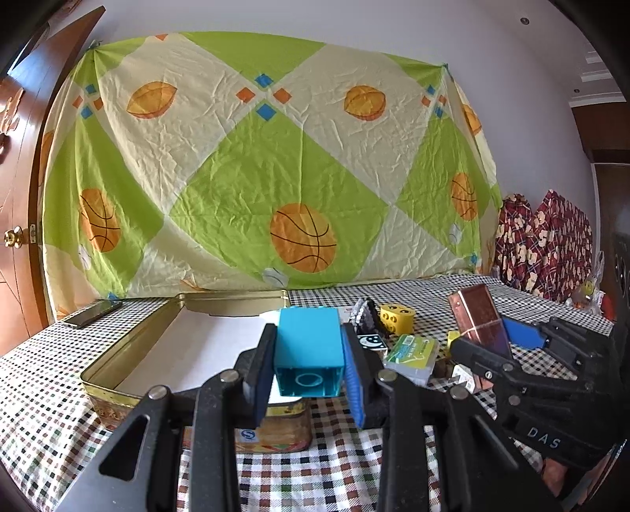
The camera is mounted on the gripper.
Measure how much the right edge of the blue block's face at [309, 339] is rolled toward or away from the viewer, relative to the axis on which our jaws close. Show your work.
Normal (right, down, forward): x=0.01, y=-0.84, z=-0.54
Line between the fingertips: x=1.00, y=0.01, z=0.04
Result: Toward the viewer by 1°.
